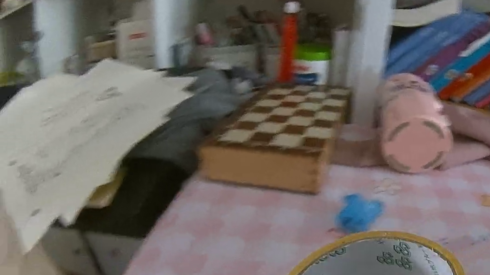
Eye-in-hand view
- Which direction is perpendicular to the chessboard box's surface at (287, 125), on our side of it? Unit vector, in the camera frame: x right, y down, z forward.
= (-0.05, -0.91, -0.41)
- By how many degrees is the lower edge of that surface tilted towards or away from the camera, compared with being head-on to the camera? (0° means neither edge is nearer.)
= Towards by 68 degrees.
